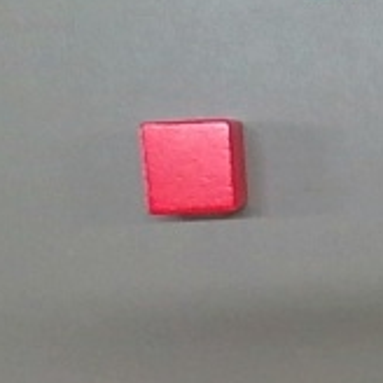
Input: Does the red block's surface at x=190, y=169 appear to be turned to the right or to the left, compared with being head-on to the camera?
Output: Left
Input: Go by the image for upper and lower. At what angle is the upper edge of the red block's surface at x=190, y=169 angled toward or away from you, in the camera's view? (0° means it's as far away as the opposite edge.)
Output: Toward by 3 degrees
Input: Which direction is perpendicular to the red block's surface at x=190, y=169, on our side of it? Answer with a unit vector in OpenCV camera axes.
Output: x=-0.14, y=0.07, z=-0.99
